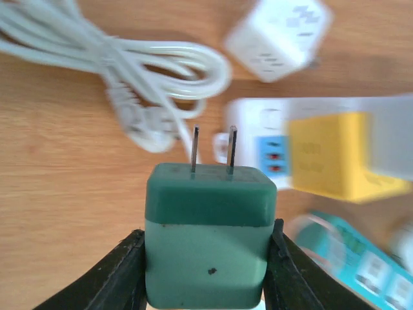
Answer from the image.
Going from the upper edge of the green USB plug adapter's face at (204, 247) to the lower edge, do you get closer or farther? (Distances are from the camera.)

Farther.

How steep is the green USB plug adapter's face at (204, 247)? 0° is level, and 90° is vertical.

19 degrees.

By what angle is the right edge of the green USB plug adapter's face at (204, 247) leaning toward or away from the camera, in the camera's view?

Away by 5 degrees.

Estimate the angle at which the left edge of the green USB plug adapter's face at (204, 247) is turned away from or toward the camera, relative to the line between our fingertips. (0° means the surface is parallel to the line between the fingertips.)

Toward by 5 degrees.

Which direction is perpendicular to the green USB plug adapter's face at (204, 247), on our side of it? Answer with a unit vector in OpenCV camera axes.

(0.08, 0.20, -0.98)

